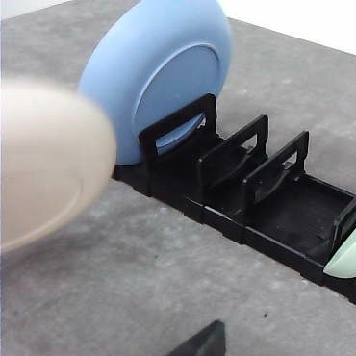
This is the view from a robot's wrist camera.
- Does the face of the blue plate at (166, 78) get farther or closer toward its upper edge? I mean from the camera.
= Closer
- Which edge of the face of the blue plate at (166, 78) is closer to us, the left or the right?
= Left
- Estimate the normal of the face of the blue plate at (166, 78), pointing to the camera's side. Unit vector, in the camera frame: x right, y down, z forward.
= x=0.73, y=0.56, z=-0.39
